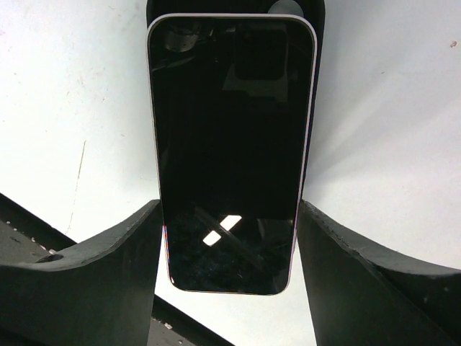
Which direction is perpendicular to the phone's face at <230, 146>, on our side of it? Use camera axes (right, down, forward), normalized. (-0.04, 0.38, -0.93)
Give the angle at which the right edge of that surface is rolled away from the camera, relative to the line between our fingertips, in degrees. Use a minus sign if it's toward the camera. -1
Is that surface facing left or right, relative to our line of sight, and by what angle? 2° left
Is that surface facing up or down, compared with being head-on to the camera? down
